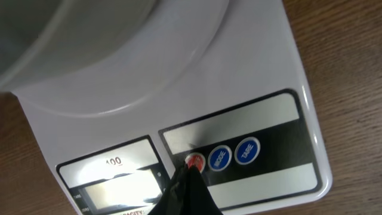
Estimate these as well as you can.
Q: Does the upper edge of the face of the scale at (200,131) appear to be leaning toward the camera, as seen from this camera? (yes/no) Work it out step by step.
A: Normal (right, down, forward): [-0.17, 0.23, -0.96]
Result: Yes
